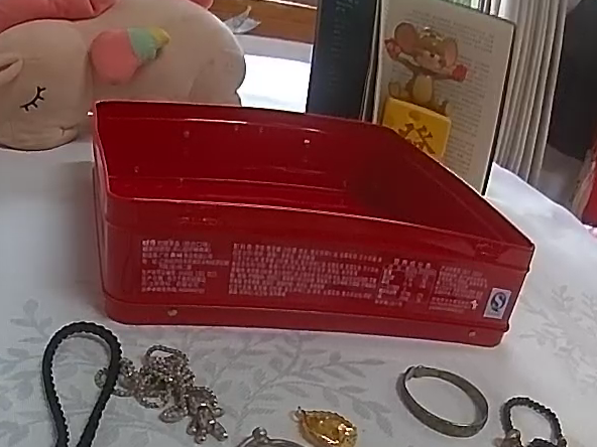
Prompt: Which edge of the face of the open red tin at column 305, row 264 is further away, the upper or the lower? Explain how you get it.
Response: Normal (right, down, forward): [0.28, 0.39, -0.88]
Result: lower

